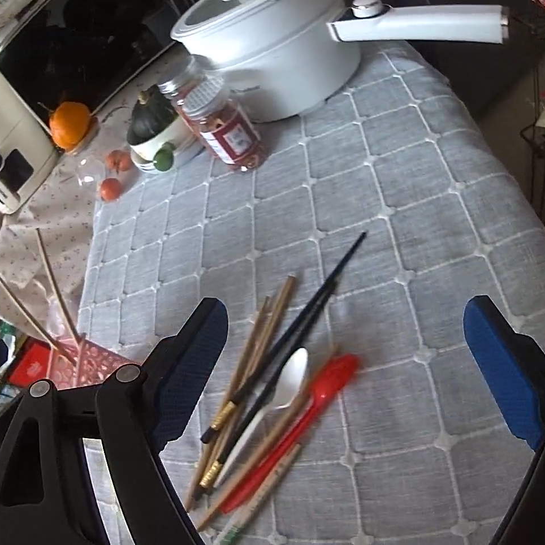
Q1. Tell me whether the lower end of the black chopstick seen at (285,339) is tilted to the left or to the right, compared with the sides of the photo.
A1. left

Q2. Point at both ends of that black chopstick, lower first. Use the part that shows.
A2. (201,442) and (367,232)

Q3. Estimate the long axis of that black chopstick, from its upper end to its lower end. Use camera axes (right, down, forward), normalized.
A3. [-0.63, 0.77, -0.08]

